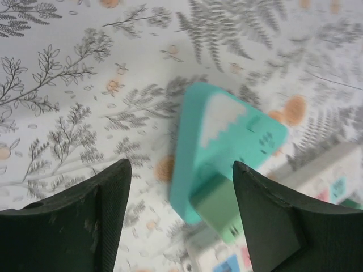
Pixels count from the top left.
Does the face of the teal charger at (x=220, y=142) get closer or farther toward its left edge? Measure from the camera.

Closer.

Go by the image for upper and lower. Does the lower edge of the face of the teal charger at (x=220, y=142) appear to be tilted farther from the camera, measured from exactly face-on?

Yes.

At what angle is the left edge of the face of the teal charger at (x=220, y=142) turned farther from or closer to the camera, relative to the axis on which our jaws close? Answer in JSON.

{"direction": "closer", "degrees": 32}

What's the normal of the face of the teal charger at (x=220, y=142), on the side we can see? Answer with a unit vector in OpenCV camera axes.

(0.52, 0.35, -0.78)

